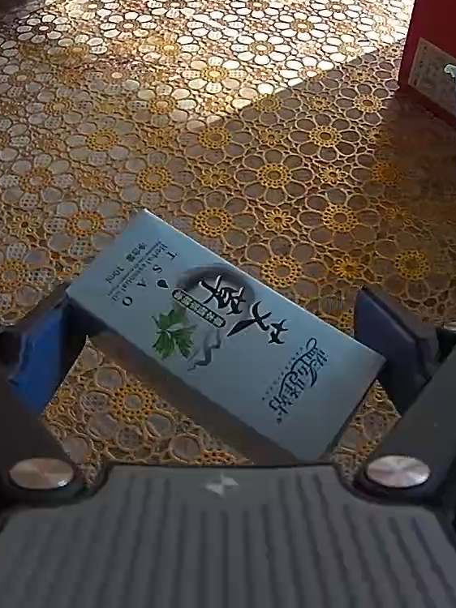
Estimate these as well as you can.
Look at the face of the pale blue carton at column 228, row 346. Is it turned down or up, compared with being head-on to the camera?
up

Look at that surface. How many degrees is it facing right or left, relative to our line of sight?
left by 2°

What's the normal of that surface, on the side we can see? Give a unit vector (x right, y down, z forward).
x=-0.04, y=-0.41, z=-0.91

